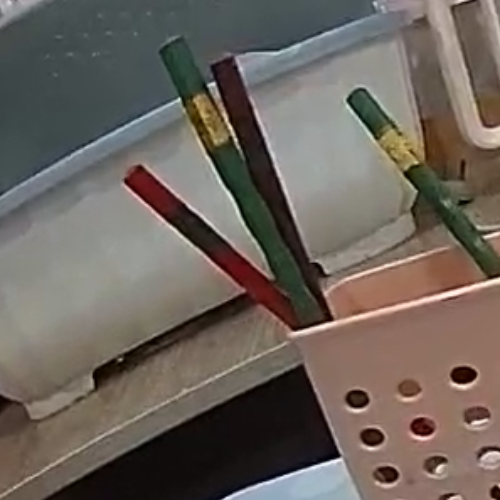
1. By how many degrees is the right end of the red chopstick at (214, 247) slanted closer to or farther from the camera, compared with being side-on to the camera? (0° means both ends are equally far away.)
Farther by 11°
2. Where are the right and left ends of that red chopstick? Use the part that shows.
(301, 325) and (129, 170)
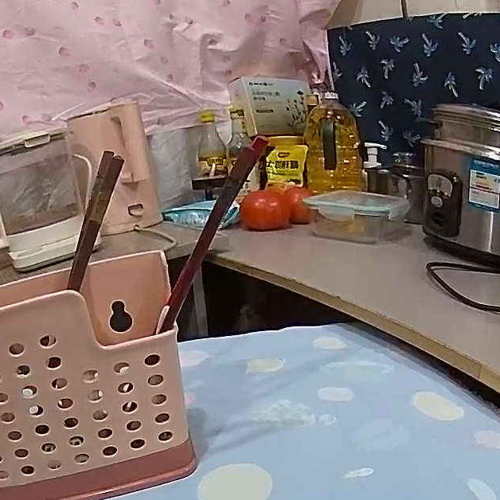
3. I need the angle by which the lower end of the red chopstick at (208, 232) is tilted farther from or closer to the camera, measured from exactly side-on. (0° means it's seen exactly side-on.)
Farther by 8°
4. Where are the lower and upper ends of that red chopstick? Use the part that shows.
(160, 333) and (259, 135)
